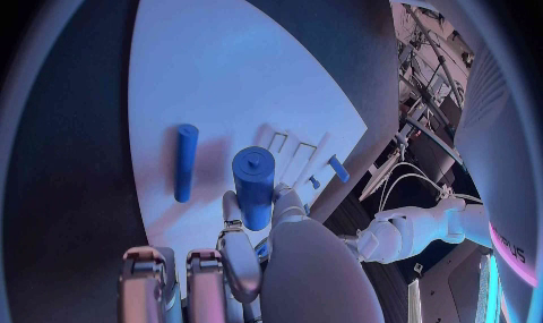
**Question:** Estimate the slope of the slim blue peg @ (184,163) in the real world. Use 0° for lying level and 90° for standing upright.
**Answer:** 1°

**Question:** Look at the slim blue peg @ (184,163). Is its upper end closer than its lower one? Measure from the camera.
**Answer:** Yes

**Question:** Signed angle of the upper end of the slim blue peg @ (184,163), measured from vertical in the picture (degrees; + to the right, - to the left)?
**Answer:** 5

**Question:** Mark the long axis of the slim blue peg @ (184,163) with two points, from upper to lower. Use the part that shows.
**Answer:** (189,124) and (182,202)

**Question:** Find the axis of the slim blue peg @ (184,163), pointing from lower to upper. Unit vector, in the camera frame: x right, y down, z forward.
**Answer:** x=0.45, y=-0.78, z=-0.44

